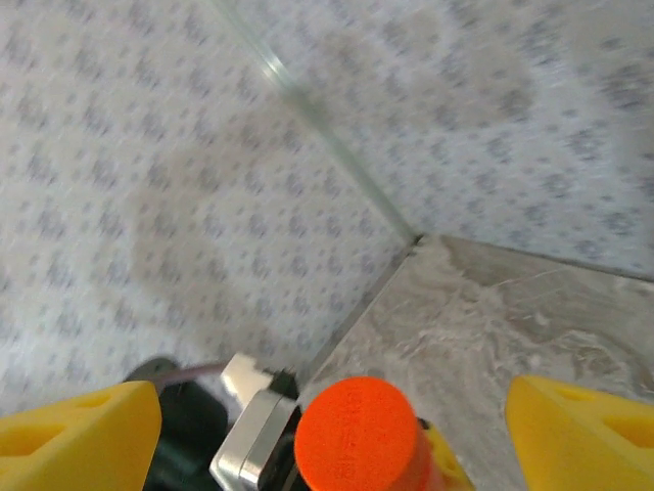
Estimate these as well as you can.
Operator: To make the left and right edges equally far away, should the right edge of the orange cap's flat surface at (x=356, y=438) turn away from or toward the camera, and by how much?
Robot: turn it away from the camera by 11°
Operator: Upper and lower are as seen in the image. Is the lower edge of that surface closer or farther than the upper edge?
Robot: closer
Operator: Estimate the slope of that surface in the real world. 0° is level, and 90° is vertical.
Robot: 26°
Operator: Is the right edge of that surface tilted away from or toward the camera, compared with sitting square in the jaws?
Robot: toward the camera
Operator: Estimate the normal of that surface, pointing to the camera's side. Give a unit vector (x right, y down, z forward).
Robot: (-0.23, -0.76, -0.61)
